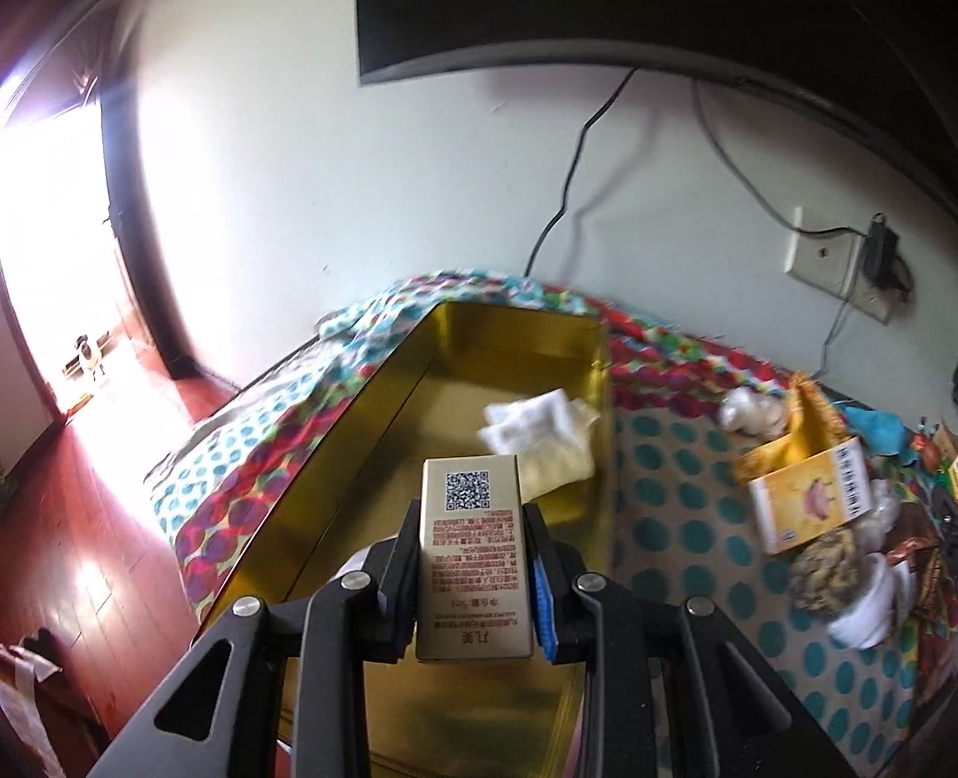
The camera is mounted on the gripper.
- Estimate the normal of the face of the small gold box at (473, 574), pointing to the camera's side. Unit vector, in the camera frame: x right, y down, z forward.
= [0.00, -0.69, -0.73]
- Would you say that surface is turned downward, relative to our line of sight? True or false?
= false
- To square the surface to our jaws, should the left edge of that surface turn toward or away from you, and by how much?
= turn it 2 degrees toward me
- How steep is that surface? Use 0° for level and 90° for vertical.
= 9 degrees
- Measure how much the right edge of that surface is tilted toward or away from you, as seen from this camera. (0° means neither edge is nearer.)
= 1 degree toward me
